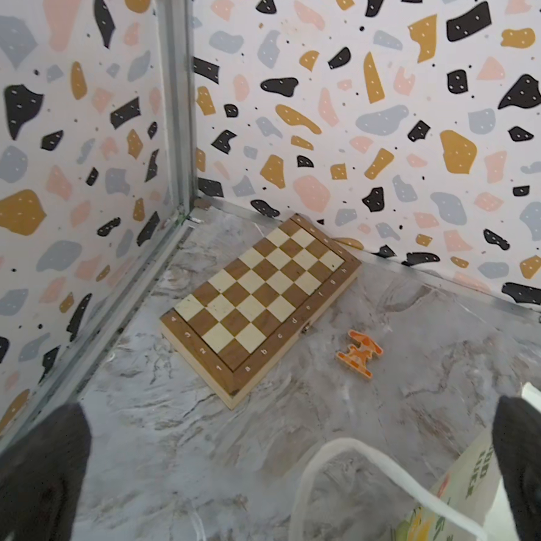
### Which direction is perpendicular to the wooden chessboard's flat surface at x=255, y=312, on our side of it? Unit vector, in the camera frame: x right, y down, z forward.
(0.10, -0.62, -0.78)

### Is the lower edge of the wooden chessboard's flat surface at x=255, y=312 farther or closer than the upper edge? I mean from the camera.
closer

